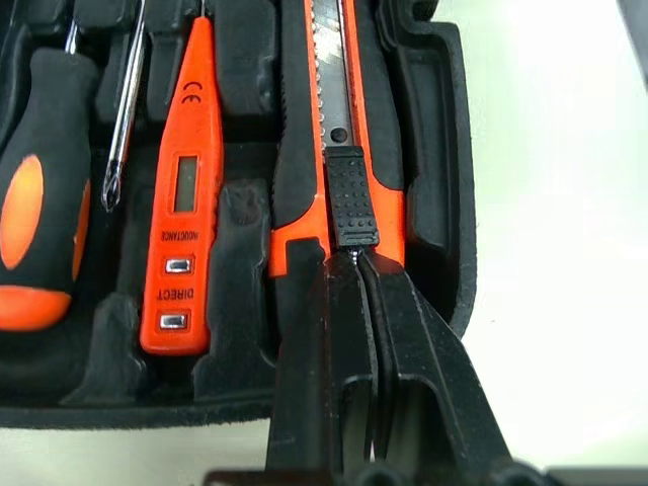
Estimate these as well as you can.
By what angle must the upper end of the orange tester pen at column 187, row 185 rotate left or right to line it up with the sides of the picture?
Turn it 6° left
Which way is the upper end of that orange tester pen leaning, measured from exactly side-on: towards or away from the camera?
Away
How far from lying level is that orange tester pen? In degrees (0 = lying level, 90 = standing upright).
2°
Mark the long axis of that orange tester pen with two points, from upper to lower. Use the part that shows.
column 207, row 3 and column 170, row 354
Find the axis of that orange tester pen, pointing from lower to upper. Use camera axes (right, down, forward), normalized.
x=-0.02, y=-0.94, z=0.33
